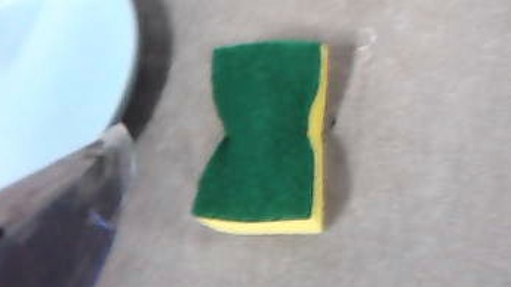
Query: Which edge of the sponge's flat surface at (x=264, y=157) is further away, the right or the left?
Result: left
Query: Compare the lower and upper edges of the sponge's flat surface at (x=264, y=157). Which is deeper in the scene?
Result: upper
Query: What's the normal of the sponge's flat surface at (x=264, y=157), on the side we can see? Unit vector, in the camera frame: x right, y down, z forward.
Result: (-0.24, -0.30, -0.92)
